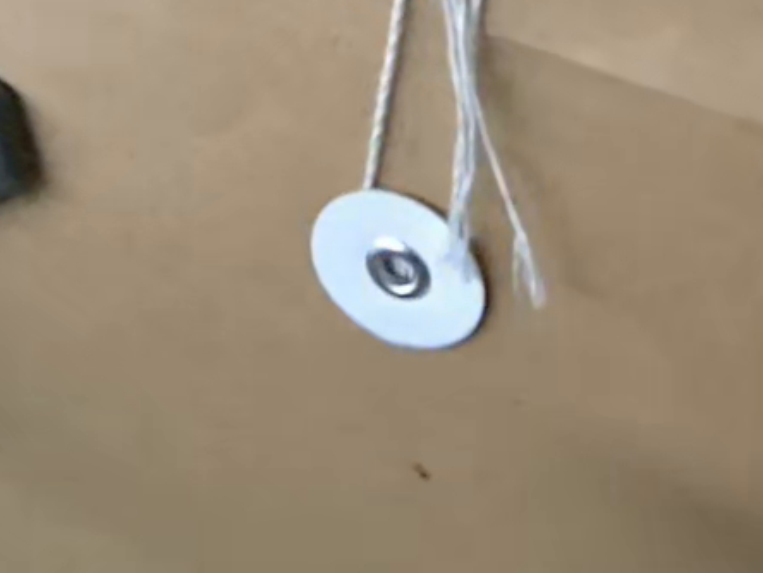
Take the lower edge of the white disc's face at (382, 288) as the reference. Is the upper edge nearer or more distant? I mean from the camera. Nearer
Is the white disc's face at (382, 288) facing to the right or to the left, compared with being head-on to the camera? To the left
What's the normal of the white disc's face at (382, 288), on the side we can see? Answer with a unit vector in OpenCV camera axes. x=-0.53, y=0.54, z=-0.65
